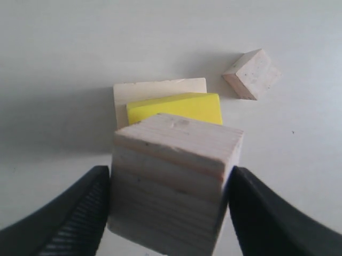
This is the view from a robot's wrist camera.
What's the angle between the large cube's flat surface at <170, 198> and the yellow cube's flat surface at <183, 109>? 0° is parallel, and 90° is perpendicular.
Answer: 33°
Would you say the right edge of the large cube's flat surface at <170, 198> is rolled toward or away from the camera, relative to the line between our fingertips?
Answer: toward
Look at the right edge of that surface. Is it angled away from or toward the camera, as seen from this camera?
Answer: toward
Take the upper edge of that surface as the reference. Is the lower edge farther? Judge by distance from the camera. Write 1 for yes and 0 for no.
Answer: 1
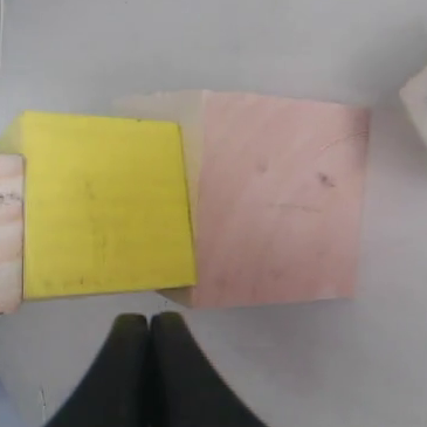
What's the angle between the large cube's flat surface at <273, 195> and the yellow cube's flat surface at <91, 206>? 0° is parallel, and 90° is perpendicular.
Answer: 5°
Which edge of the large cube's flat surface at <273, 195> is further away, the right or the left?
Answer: right
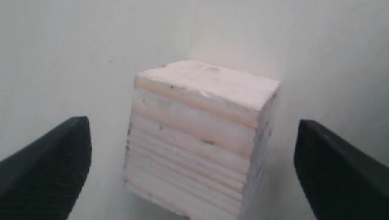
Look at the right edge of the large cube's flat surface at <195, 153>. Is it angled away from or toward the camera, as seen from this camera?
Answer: toward
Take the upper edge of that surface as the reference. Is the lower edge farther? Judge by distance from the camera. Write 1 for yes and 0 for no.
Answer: 1
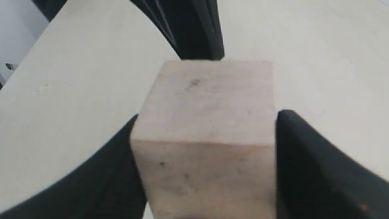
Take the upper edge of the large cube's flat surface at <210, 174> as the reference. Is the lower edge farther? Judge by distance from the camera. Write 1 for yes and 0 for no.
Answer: 1
